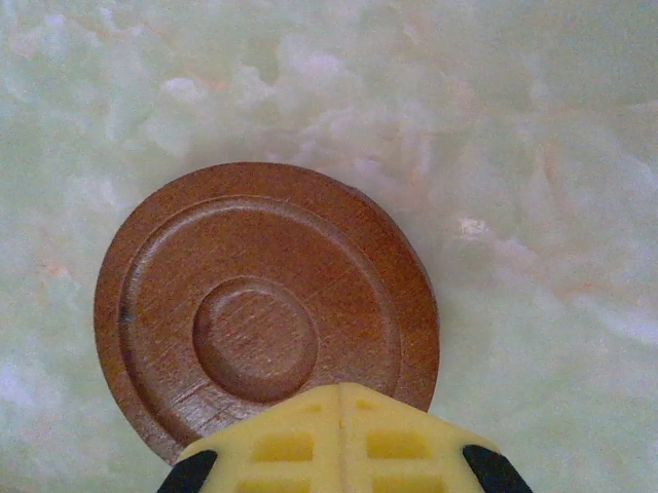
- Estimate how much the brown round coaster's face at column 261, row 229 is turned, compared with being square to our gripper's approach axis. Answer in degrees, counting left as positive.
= 10
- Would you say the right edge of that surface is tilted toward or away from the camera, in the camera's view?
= toward
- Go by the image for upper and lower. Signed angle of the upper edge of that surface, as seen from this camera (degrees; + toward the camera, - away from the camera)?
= 9
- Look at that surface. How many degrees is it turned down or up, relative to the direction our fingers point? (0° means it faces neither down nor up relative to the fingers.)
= up by 14°
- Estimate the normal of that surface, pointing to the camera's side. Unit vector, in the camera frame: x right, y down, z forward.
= [-0.18, 0.18, -0.97]
